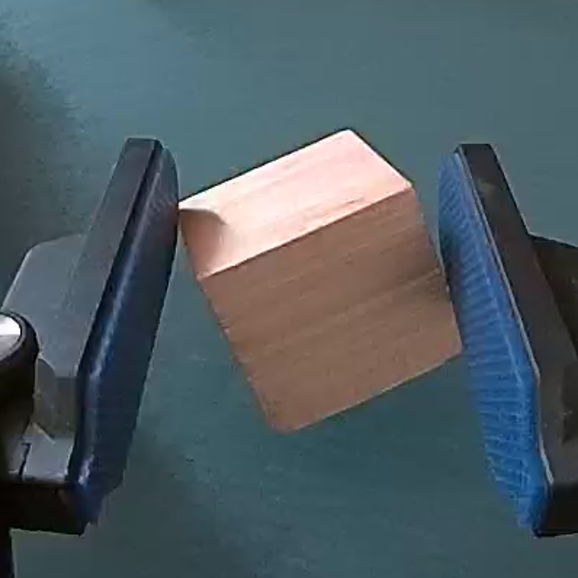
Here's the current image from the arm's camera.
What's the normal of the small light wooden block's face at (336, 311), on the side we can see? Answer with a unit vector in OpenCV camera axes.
[0.26, 0.42, -0.87]

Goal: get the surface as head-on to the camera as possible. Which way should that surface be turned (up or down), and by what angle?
turn it up by 28°

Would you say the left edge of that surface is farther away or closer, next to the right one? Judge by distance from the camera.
closer

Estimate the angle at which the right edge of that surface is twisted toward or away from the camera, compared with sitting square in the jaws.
away from the camera by 16°

